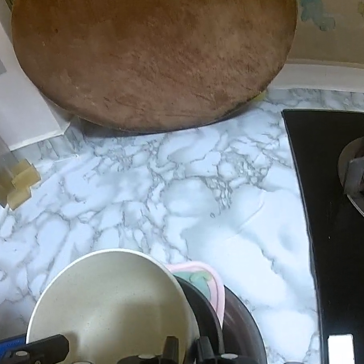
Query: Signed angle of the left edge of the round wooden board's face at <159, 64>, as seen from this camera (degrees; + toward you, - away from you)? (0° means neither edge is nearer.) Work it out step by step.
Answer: Normal (right, down, forward): (-0.02, 0.73, -0.68)
Result: -5
